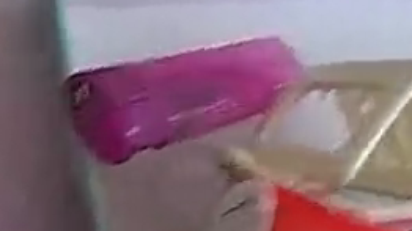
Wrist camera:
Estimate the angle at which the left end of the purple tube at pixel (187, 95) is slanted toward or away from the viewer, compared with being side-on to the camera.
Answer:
49 degrees toward
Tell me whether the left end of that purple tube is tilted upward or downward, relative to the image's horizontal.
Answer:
down
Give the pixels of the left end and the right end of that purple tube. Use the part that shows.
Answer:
(73, 127) and (300, 61)
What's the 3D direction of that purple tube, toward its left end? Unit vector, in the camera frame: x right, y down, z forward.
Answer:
x=-0.63, y=0.20, z=-0.75
